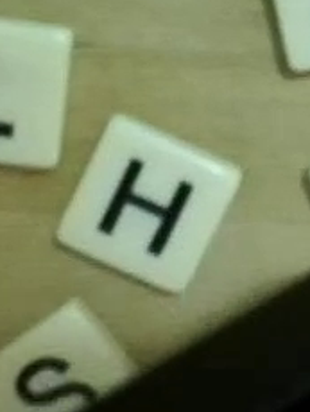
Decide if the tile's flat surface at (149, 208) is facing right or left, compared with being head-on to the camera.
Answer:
Left.
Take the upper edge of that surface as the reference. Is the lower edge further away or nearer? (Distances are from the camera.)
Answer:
Further away.
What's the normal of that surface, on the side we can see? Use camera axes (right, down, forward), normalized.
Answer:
x=-0.16, y=0.29, z=-0.94
